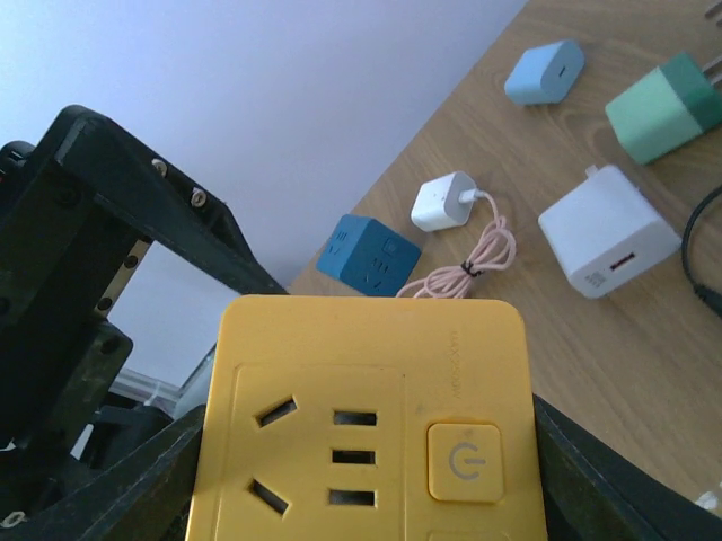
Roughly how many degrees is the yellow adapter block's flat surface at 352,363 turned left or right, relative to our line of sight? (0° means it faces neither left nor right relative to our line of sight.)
Left by 3 degrees
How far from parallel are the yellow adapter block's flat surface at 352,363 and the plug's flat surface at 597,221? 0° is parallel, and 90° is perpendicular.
53 degrees
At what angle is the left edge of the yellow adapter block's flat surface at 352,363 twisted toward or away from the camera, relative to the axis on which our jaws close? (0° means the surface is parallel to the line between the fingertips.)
Away by 1 degree
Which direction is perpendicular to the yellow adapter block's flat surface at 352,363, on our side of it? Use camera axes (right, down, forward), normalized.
x=-0.03, y=-0.37, z=-0.93
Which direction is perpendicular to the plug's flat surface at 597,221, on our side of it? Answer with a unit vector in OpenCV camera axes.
x=-0.77, y=-0.45, z=-0.45
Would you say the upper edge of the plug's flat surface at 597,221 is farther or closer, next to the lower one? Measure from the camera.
Farther
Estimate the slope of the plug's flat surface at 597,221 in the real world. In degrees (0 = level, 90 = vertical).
0 degrees
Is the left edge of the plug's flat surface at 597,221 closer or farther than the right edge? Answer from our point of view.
Farther
